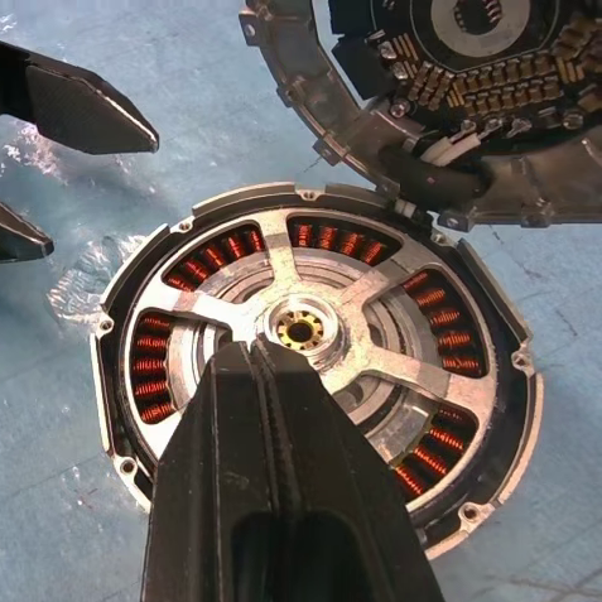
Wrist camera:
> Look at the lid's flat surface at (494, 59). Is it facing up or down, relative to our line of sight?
Down.
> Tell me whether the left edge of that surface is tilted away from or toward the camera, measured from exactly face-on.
Away.
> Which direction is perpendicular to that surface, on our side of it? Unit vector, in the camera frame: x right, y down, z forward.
x=-0.55, y=0.63, z=-0.55
